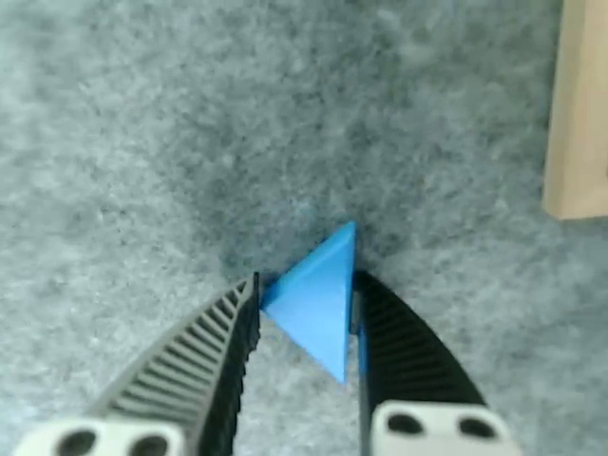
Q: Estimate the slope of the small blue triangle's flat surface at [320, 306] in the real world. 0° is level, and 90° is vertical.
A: 9°
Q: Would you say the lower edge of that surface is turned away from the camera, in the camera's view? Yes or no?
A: Yes
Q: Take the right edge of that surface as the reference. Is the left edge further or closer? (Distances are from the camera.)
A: Further
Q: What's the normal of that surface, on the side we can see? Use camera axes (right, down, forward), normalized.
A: [-0.17, 0.33, -0.93]
